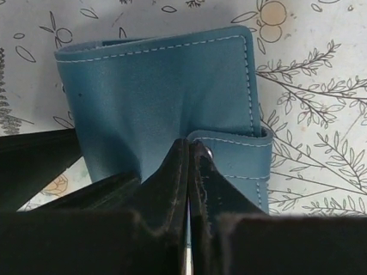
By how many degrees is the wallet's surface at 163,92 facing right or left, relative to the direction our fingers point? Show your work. Normal (right, down, forward): x=-0.01, y=0.45, z=-0.89
Fingers: x=0.01, y=-0.82, z=0.57
Result: 1° right
